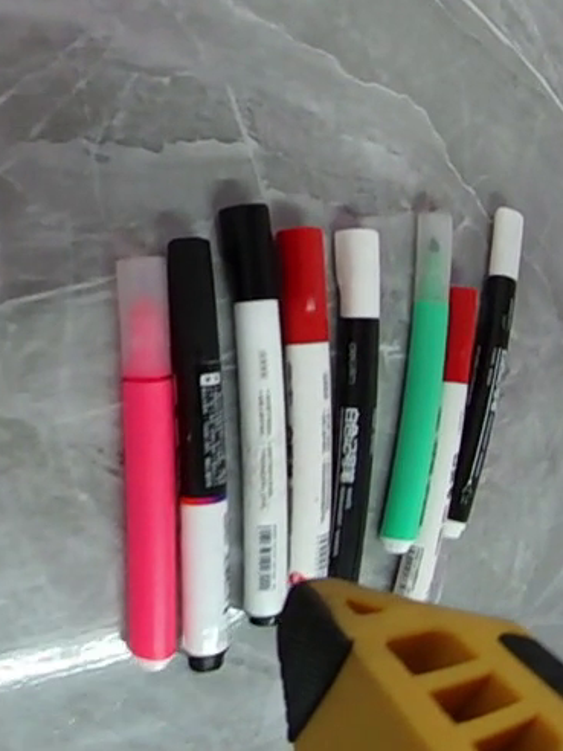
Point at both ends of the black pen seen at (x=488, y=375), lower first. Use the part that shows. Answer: (x=450, y=538) and (x=506, y=208)
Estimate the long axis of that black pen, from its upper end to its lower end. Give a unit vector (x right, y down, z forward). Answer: (-0.23, 0.97, -0.11)
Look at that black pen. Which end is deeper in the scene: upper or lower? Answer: The upper end
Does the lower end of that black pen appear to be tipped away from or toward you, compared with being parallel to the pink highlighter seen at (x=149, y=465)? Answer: Toward me
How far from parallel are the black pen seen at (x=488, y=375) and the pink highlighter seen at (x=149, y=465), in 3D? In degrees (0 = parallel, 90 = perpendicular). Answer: 19 degrees
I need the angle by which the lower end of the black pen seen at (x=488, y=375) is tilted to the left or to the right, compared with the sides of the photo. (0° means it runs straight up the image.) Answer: 10 degrees to the left
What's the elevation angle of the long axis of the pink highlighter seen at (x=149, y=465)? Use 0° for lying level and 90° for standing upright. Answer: 0 degrees
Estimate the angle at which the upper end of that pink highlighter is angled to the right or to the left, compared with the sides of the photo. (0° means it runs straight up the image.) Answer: 1 degree to the left
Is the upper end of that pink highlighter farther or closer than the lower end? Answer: Closer
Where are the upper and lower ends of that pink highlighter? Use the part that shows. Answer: (x=143, y=257) and (x=150, y=669)
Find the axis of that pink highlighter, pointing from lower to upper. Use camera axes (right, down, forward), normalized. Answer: (-0.03, -1.00, -0.09)
